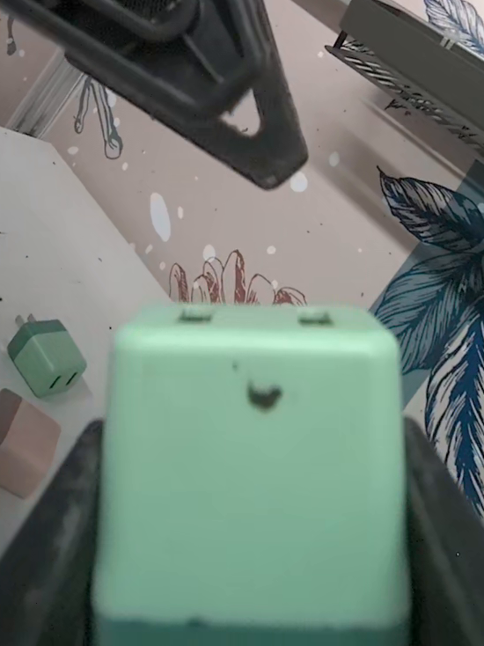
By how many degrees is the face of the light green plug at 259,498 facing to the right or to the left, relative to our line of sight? to the right by 4 deg
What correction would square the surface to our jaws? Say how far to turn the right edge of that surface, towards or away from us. turn it towards us by 3 deg
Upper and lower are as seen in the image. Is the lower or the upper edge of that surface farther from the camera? the lower edge
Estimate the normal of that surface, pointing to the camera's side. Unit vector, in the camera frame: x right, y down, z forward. (0.04, 0.12, -0.99)
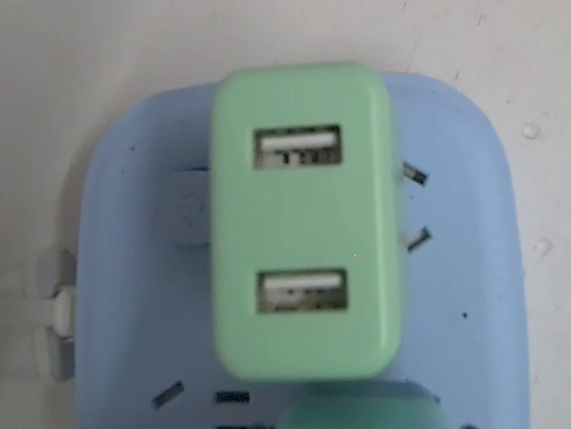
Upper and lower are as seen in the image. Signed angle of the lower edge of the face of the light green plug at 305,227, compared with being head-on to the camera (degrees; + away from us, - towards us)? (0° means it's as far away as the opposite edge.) 3
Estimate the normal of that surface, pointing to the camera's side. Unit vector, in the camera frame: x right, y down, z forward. (-0.23, 0.03, -0.97)
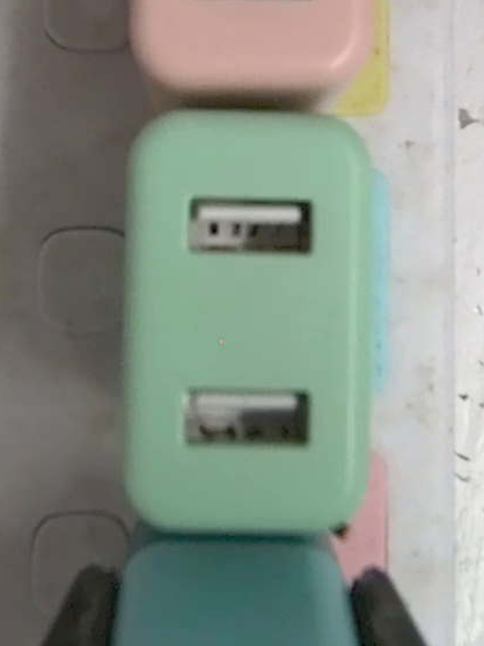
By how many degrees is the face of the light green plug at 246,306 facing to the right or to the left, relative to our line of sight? to the right by 4 deg
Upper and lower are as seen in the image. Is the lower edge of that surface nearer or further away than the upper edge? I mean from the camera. further away
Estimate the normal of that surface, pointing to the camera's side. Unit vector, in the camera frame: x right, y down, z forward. (0.06, 0.16, -0.99)
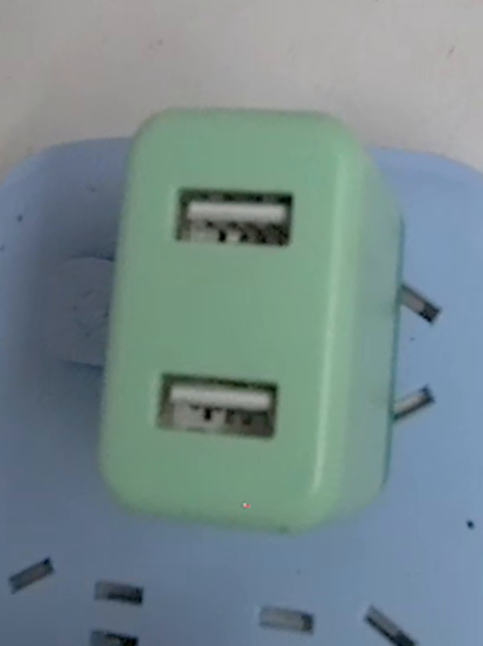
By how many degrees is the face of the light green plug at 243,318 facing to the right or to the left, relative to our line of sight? to the left by 13 deg
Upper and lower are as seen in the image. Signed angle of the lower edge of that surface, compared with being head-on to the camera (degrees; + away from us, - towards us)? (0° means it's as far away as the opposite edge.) -6
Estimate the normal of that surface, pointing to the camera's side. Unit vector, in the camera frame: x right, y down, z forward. (-0.23, -0.09, -0.97)
